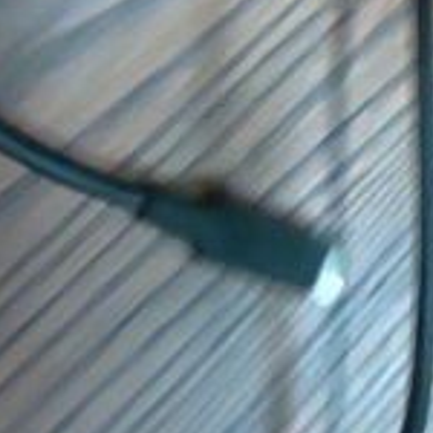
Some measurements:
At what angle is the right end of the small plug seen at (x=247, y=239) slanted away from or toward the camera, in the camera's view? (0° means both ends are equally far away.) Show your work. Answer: Ends: right (x=346, y=280); left (x=143, y=196)
Axis, left to right (right, down, forward): [0.84, 0.39, 0.37]
Result: away by 24 degrees
